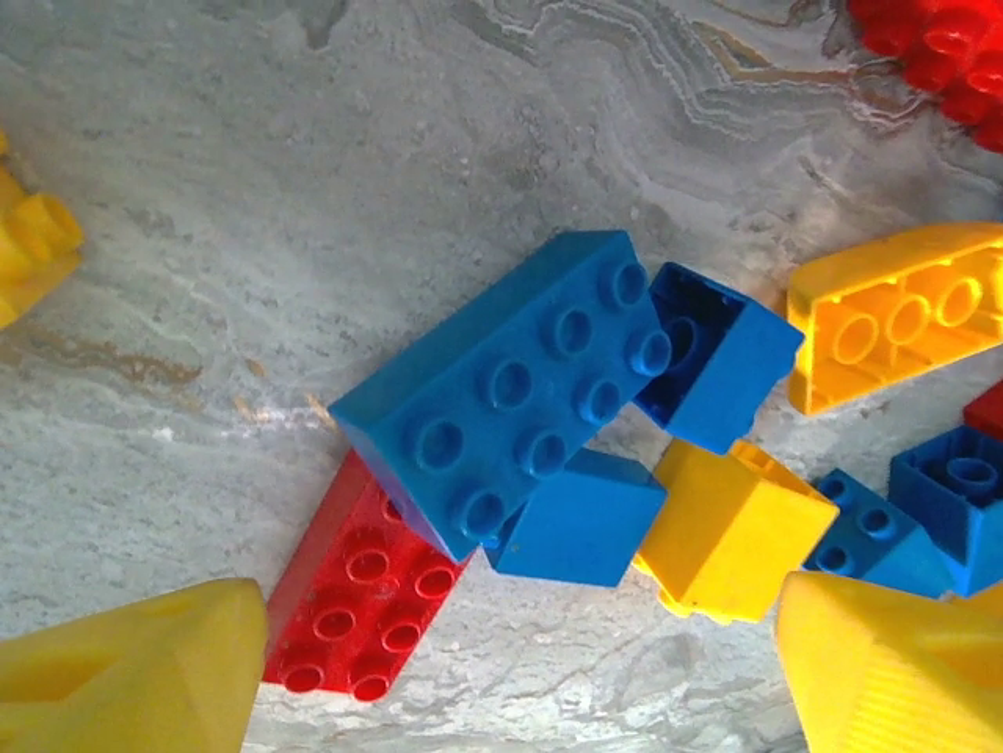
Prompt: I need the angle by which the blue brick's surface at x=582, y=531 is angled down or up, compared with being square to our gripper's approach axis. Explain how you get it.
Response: Normal (right, down, forward): (0.31, 0.39, -0.87)
Fingers: (0.02, -0.43, 0.90)
Result: up by 1 deg

